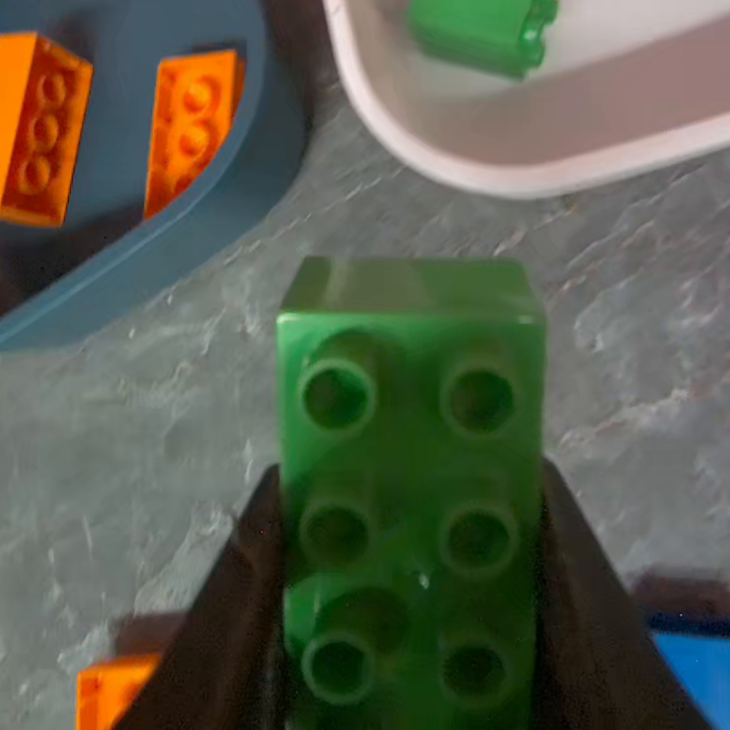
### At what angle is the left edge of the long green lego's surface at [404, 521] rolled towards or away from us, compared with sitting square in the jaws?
0 deg

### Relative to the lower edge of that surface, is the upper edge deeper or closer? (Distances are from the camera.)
Closer

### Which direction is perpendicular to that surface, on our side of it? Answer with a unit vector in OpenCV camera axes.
(-0.03, 0.39, -0.92)

